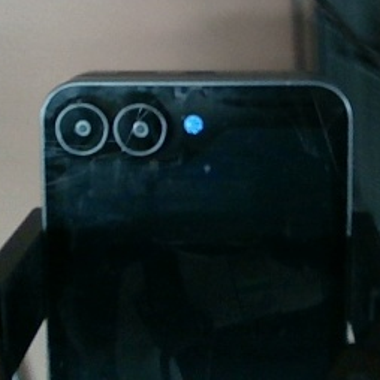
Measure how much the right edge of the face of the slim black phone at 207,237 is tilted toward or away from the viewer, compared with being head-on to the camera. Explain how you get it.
Normal (right, down, forward): (-0.05, 0.33, -0.94)
Result: 1 degree toward the viewer
